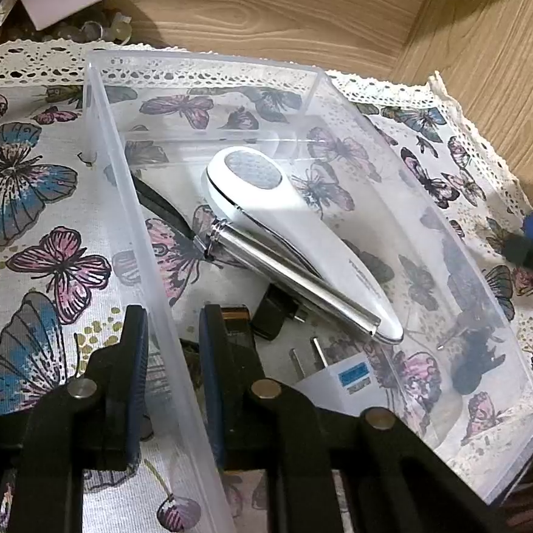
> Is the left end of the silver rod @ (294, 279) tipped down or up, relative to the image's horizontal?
Up
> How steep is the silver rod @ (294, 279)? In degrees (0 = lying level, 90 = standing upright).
2°
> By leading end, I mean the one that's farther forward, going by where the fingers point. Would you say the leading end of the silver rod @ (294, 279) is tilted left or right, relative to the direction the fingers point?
Left
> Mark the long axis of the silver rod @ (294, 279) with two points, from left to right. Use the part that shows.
(210, 228) and (377, 331)
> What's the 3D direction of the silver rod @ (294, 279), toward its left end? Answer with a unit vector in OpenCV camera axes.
x=-0.85, y=-0.52, z=0.02
